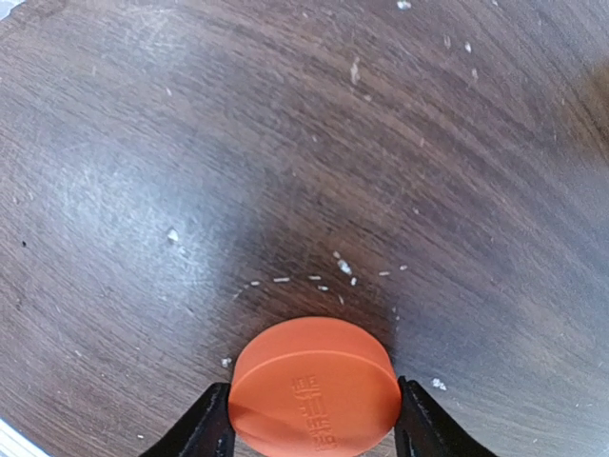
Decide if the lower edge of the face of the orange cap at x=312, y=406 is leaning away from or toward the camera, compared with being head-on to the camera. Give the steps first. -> Normal (right, down, forward): (0.02, 0.11, -0.99)
Result: Away.
